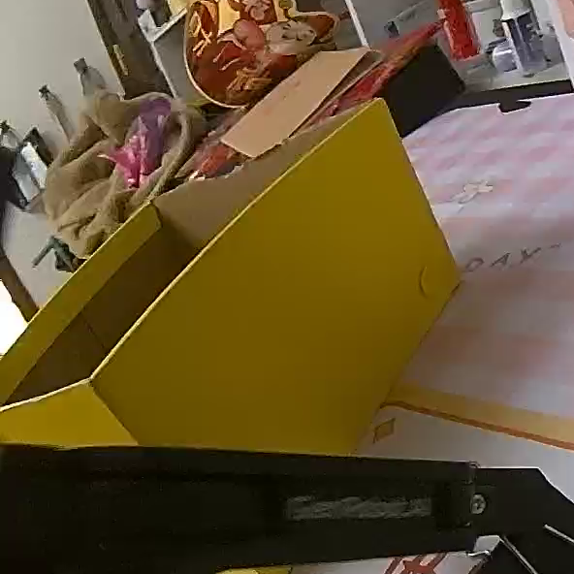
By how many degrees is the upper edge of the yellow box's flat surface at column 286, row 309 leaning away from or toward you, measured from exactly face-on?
Away from me by 9 degrees
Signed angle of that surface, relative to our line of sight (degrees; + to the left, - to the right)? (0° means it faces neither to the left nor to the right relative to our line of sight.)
-41
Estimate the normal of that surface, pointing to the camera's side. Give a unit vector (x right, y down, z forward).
(0.66, -0.13, -0.74)
